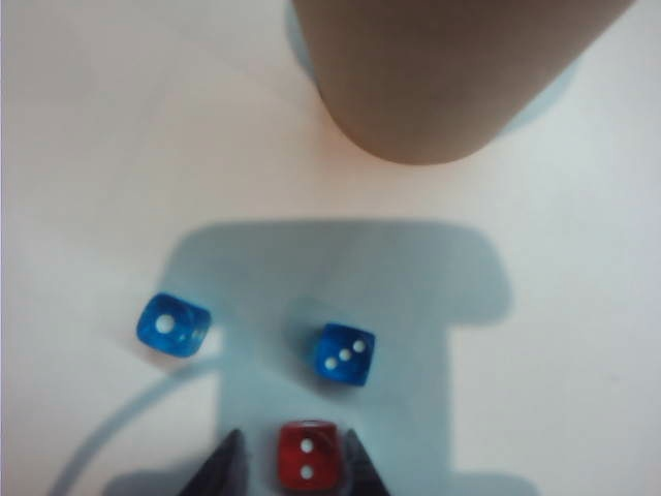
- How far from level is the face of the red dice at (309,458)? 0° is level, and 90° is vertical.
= 7°.
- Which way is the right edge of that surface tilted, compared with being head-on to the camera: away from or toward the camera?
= Toward.
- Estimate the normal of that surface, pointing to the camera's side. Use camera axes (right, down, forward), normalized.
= [-0.09, -0.10, -0.99]
